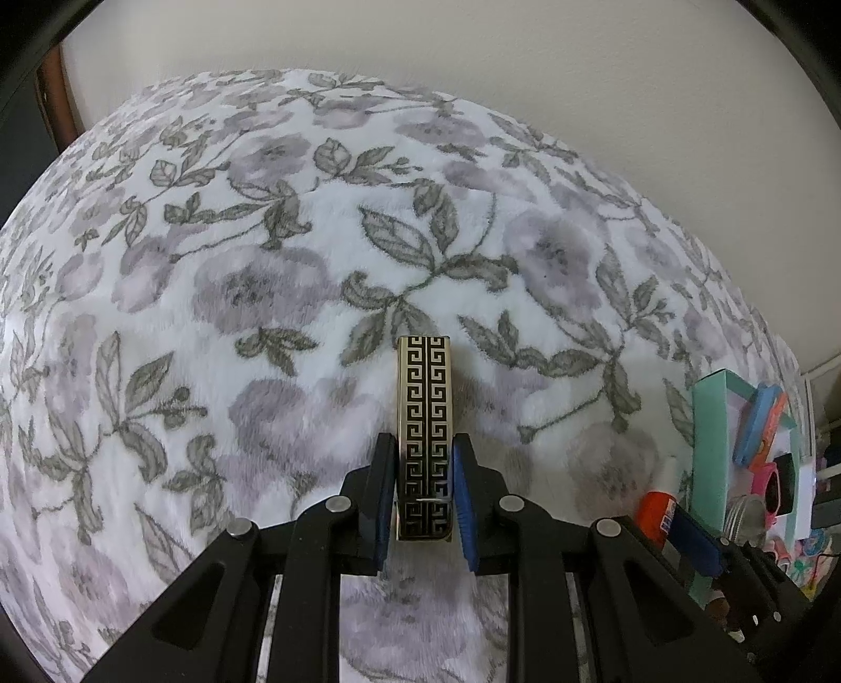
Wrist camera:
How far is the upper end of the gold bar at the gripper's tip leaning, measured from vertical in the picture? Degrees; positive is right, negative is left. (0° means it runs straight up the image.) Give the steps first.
Ends: upper 426,335; lower 423,541
Result: 1

